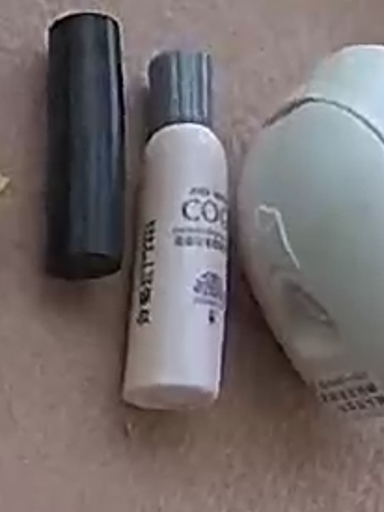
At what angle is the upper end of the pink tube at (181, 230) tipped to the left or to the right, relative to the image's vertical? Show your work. Ends: upper (180, 51); lower (168, 408)
Result: 2 degrees right
